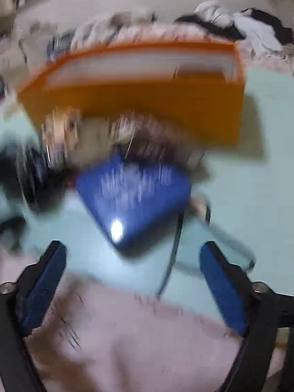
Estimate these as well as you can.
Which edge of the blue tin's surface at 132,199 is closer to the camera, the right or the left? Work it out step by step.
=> Normal (right, down, forward): (-0.13, -0.55, -0.83)
Result: Right.
